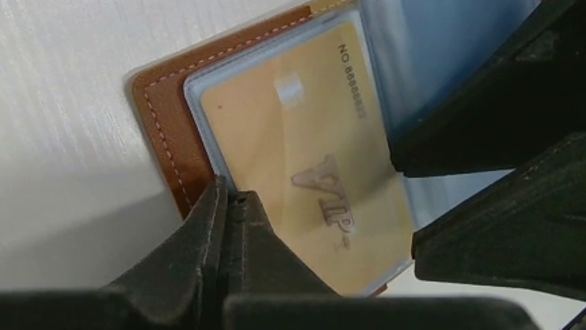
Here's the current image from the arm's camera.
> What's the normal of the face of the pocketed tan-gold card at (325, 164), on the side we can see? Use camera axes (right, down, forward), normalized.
[0.54, 0.19, -0.82]
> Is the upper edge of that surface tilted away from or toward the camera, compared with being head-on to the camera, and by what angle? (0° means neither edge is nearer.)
toward by 14 degrees
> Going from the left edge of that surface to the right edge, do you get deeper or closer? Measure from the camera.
deeper
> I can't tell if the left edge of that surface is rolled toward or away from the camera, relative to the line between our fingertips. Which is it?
toward
